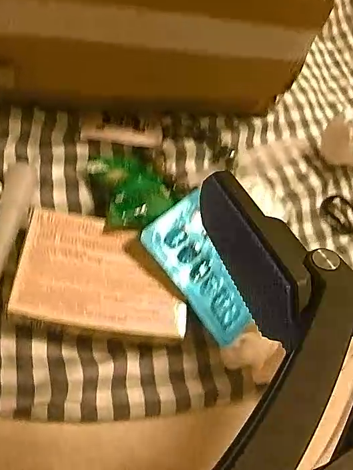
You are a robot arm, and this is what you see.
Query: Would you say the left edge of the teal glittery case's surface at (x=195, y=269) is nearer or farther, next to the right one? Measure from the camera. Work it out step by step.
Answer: Normal (right, down, forward): (0.40, -0.27, -0.87)
Result: Nearer.
